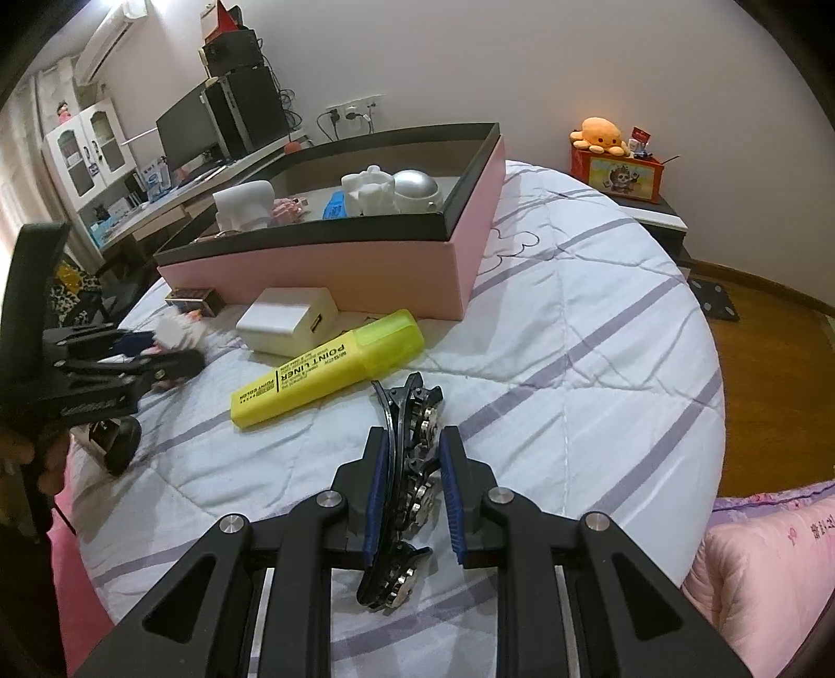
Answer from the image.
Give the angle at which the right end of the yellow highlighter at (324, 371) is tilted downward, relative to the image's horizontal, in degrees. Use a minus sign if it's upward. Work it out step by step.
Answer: Ends: right (420, 329); left (229, 415)
Result: -25
